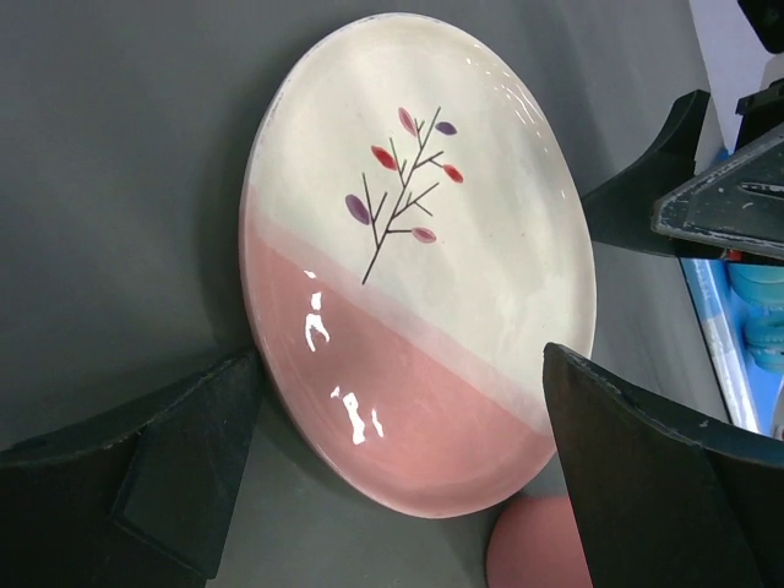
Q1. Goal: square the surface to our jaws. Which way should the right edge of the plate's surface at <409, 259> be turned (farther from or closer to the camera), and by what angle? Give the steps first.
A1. Normal (right, down, forward): (0.66, -0.09, -0.75)
Line between the fingertips: (1.00, 0.00, -0.03)
Result: Turn it 43° closer to the camera.

